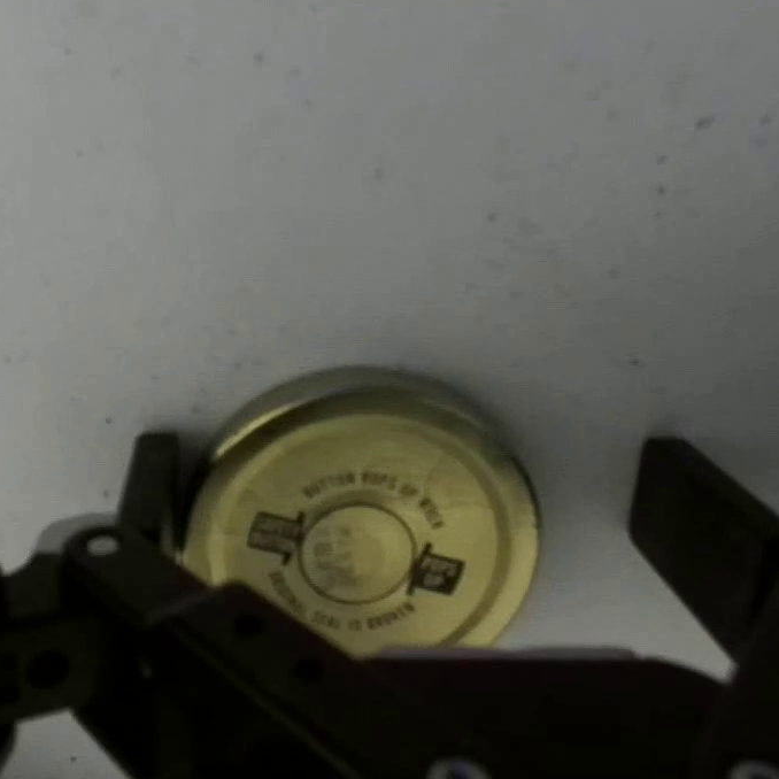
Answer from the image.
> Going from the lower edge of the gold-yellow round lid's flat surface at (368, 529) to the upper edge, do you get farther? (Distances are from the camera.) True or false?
false
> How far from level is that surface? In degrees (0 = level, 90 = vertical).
3 deg
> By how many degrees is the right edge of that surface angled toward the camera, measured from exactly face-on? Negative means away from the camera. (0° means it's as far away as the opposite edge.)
-8
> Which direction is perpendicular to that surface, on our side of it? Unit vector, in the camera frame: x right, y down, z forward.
x=0.15, y=0.32, z=-0.93
